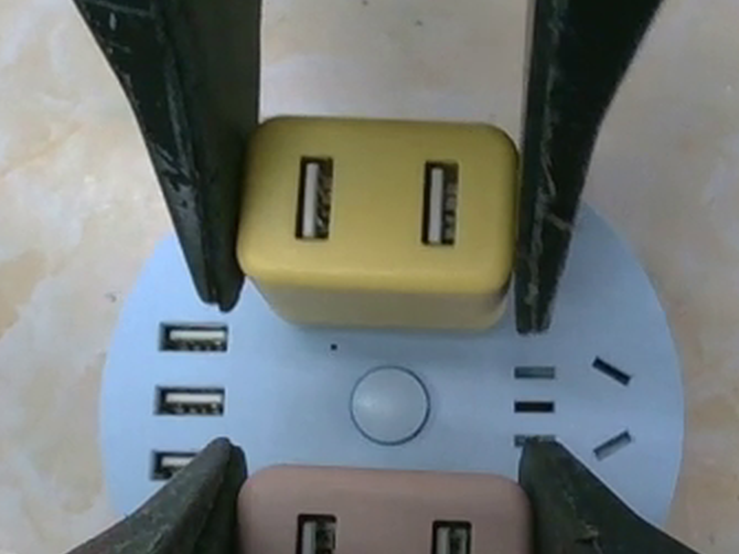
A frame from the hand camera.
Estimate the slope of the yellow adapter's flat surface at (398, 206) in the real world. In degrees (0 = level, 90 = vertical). 3°
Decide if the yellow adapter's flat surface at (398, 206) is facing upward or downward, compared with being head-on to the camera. Upward
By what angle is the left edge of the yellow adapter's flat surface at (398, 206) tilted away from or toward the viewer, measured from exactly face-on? Away from the viewer by 2°
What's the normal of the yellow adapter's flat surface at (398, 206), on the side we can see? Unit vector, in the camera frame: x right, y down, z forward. x=-0.07, y=-0.19, z=-0.98
